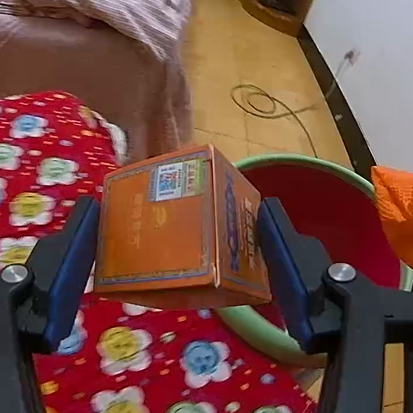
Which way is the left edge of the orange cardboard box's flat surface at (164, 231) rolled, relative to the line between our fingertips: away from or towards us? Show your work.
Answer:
Normal (right, down, forward): (-0.41, -0.38, -0.83)
Line between the fingertips: (1.00, -0.01, 0.08)
Result: Away from us.
